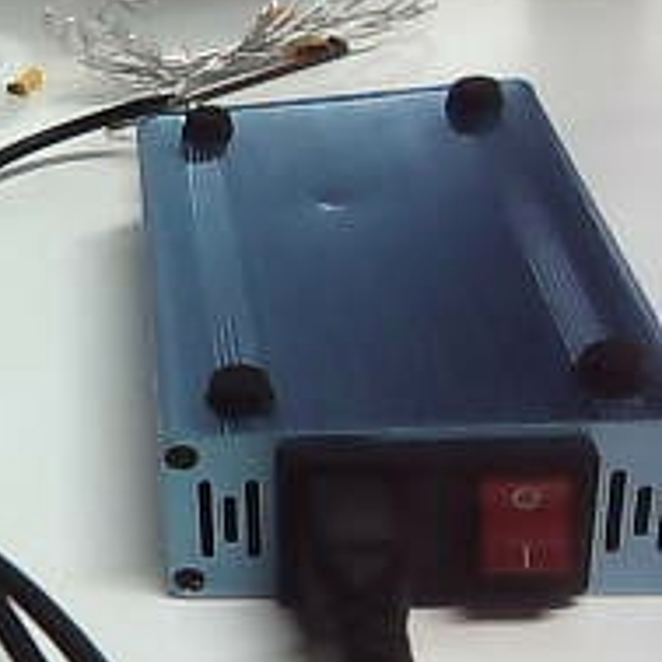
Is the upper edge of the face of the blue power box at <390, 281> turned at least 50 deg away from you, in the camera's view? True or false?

True

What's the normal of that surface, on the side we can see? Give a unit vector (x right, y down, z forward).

x=0.02, y=-0.84, z=-0.54

